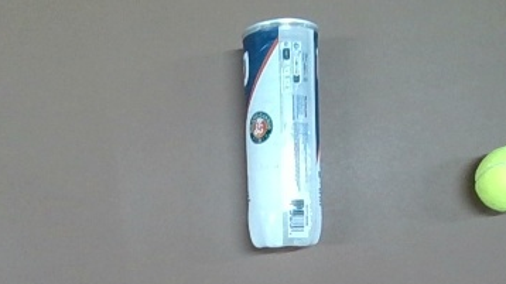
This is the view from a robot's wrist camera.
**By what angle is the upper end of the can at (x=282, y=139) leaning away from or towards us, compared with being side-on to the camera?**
8 deg away

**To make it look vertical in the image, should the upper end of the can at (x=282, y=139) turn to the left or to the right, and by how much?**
Turn it 1 deg right

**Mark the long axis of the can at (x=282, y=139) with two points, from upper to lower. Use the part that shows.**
(x=280, y=18) and (x=285, y=245)

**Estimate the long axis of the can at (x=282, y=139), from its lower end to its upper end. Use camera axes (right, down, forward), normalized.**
x=-0.04, y=-0.99, z=0.14

